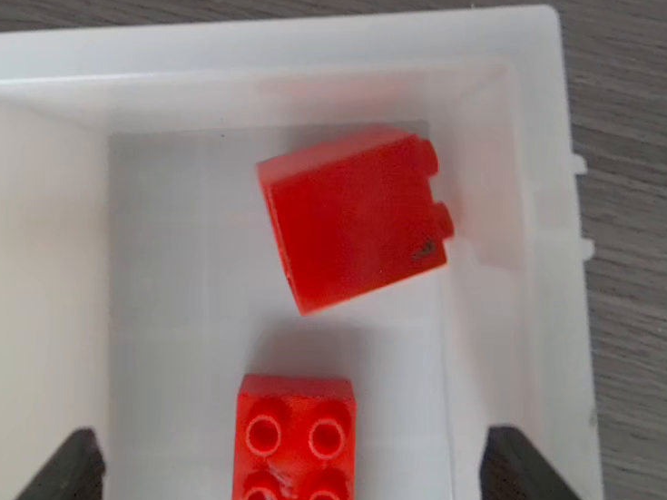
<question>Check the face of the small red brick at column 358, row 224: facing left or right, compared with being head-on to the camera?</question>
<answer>Right</answer>
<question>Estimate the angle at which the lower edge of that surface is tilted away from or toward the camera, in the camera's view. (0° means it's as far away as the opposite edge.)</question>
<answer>2 deg away</answer>
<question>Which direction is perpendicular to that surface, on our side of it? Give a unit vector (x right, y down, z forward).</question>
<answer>x=0.10, y=0.08, z=-0.99</answer>
